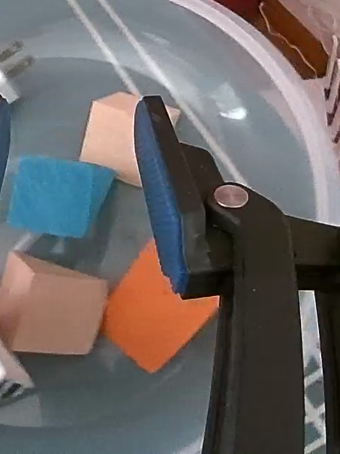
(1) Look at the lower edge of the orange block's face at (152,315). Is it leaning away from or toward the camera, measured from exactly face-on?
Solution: Away.
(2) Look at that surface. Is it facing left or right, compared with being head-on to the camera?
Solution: Left.
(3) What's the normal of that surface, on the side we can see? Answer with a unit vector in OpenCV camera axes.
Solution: [-0.47, 0.29, -0.83]
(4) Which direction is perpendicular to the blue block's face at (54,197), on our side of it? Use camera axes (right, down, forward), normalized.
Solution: [-0.09, 0.04, -1.00]
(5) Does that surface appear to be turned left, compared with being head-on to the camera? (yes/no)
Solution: Yes.
